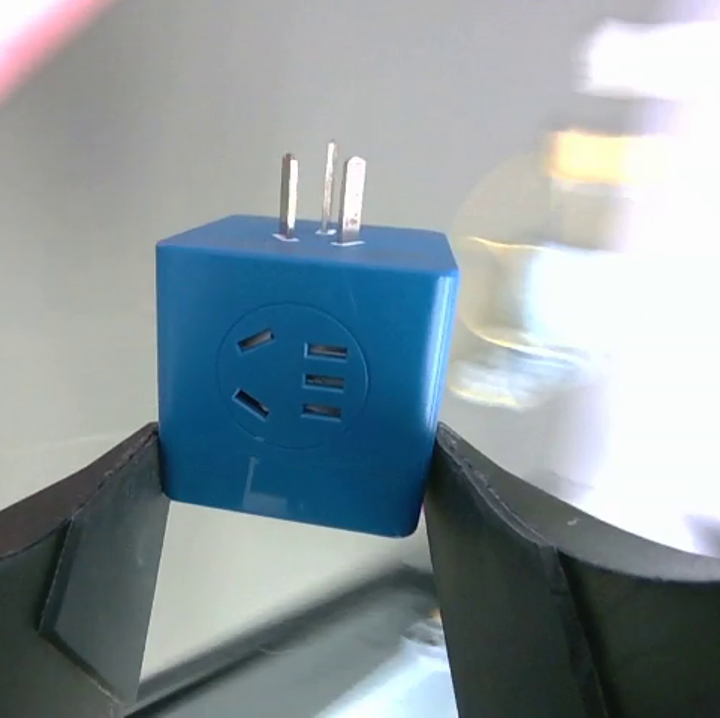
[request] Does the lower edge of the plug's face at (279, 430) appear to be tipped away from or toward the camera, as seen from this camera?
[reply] away
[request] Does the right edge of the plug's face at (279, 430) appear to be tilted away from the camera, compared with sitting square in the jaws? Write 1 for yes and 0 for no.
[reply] 0
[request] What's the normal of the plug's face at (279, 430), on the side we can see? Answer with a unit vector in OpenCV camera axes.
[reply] (-0.06, 0.34, -0.94)
